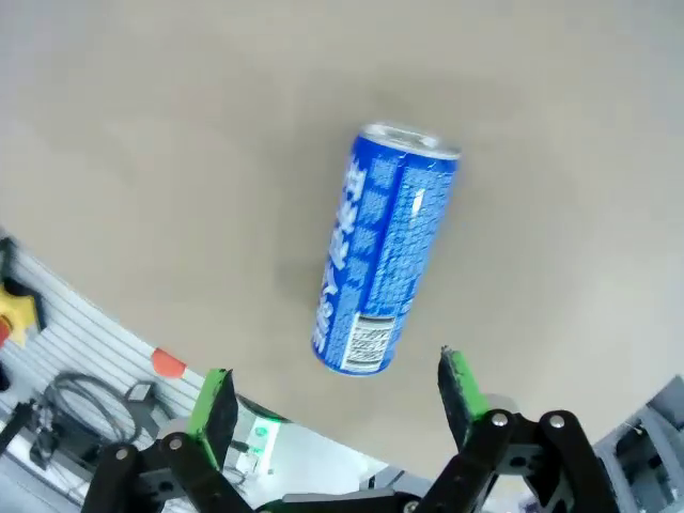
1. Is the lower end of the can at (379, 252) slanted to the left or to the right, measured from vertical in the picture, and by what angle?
15° left
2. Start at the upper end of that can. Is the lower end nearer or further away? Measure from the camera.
further away
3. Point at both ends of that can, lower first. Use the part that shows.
(345, 375) and (411, 129)
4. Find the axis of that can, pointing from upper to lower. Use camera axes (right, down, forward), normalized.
[-0.20, 0.88, 0.43]
